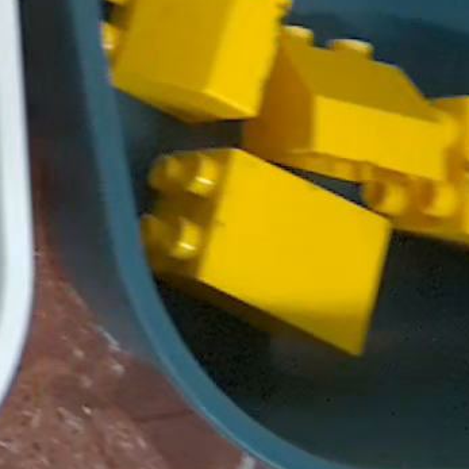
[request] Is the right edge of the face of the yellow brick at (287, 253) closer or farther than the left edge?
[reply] farther
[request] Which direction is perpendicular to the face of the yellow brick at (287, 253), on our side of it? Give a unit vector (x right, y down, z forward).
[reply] (0.49, 0.03, -0.87)
